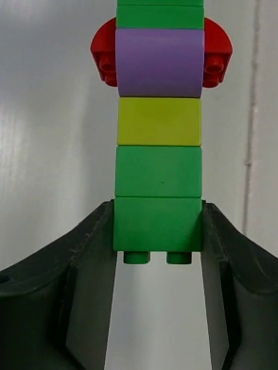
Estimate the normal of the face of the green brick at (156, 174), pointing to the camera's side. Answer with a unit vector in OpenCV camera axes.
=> x=-0.06, y=-0.13, z=-0.99
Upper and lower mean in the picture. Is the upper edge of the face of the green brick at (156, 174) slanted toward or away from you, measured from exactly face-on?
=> away from me
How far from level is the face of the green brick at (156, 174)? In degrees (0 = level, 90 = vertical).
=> 20 degrees
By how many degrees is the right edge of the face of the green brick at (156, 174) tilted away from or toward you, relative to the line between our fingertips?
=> 2 degrees away from me
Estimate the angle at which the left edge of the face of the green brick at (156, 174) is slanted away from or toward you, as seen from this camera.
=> 1 degree away from me
